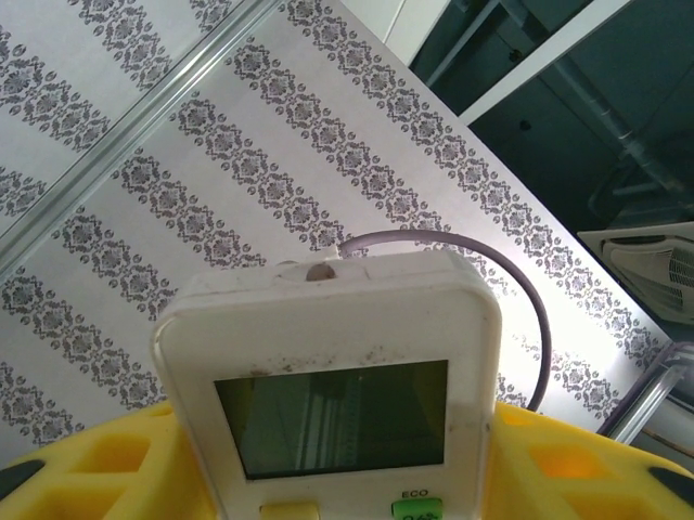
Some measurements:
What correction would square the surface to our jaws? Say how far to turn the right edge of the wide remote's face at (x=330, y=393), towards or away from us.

Turn it 1 degree towards us.

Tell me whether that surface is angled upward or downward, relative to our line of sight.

Down.

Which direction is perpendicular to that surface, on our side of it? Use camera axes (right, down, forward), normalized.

[0.03, 0.43, -0.90]

